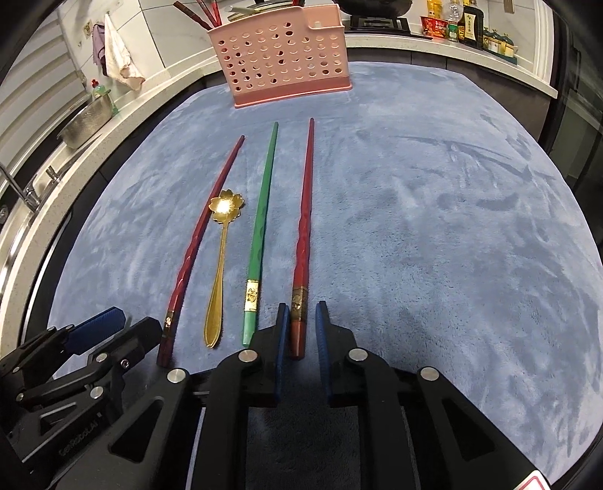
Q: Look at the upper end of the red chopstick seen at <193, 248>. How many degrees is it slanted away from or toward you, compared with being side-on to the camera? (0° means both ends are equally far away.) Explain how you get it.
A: Ends: upper <243, 136>; lower <161, 366>
Axis, lower to upper (right, down, forward): (0.09, -0.84, 0.54)
Result: away from me by 34°
